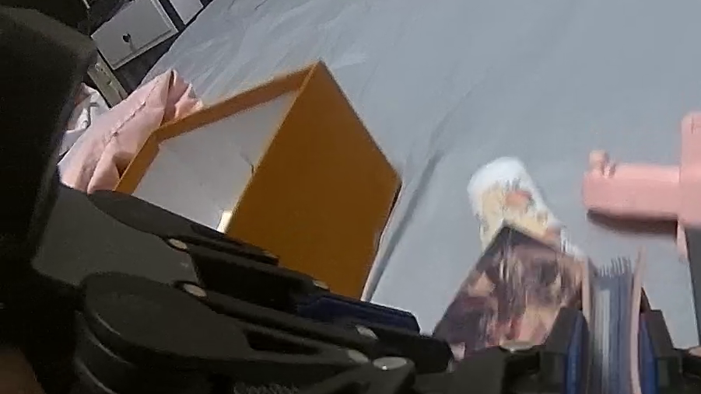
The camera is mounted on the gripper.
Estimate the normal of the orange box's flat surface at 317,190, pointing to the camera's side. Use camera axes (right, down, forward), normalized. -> [0.78, -0.17, -0.61]
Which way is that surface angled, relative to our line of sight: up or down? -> Up.
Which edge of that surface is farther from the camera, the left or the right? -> Right.
